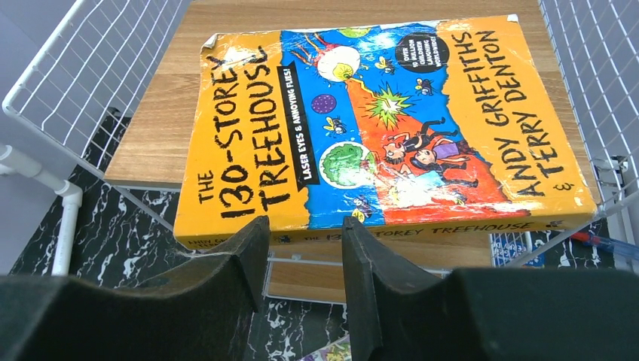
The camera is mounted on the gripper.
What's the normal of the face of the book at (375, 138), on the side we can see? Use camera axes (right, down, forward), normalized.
x=-0.10, y=-0.43, z=-0.90

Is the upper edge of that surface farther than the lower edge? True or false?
True.

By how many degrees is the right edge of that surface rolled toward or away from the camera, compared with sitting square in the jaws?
6 degrees toward.

